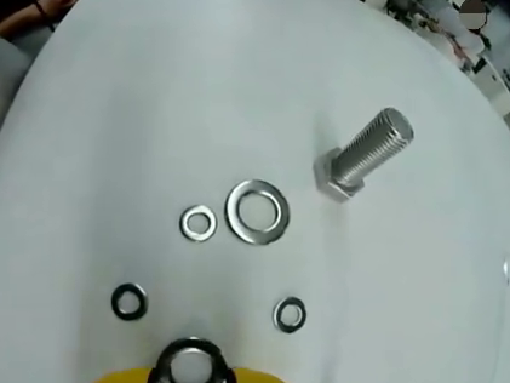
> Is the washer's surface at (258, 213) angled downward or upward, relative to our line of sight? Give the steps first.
Normal (right, down, forward): (0.25, -0.38, -0.89)
Result: Upward
